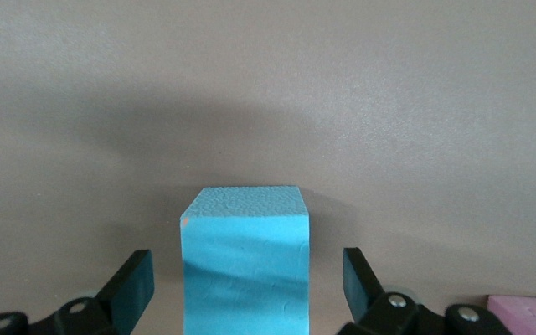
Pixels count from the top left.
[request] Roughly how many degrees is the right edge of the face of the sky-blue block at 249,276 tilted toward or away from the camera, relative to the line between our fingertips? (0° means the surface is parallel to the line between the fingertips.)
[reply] toward by 1°
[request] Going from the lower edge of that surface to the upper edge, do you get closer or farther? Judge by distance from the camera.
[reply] closer
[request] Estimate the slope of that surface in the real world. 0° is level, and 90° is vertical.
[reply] 2°
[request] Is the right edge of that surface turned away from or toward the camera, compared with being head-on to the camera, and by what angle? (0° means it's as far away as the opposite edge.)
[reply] toward by 4°
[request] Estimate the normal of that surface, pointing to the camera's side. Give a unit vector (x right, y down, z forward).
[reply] [-0.01, 0.13, -0.99]
